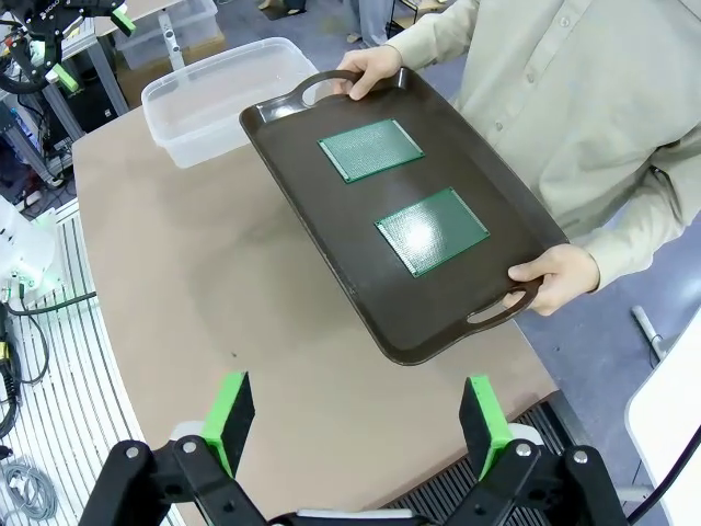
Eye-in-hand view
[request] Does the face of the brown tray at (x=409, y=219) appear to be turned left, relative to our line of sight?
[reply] no
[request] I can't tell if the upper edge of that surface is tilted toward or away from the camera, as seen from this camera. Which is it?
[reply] away
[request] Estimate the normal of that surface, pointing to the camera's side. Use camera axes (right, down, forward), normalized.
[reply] [0.10, -0.44, -0.89]
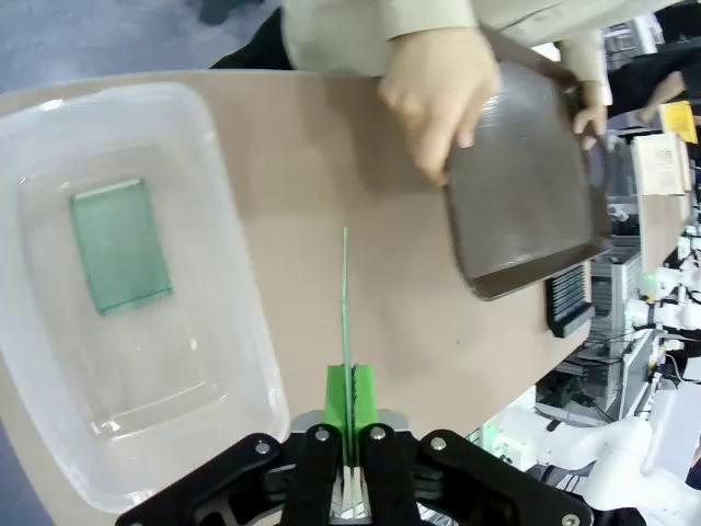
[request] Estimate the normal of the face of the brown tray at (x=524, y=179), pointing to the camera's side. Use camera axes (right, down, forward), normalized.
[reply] [0.52, -0.03, -0.85]
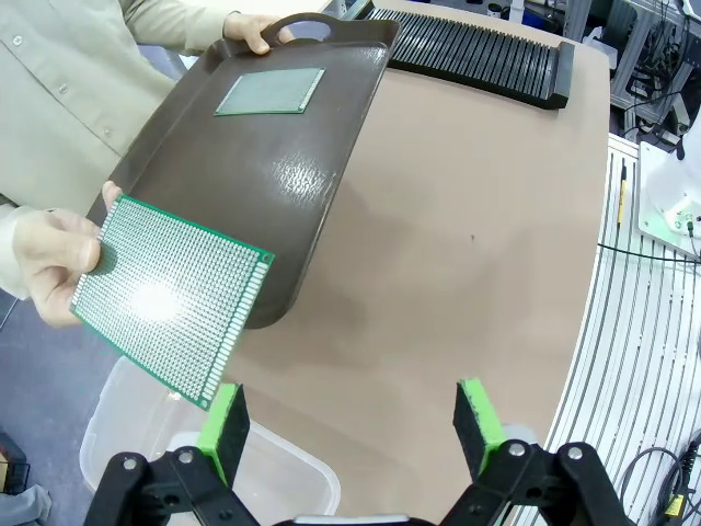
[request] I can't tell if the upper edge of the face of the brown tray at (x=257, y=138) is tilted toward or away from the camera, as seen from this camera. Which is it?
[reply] away
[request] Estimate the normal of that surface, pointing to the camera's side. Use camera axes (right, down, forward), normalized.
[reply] [-0.23, -0.41, -0.88]
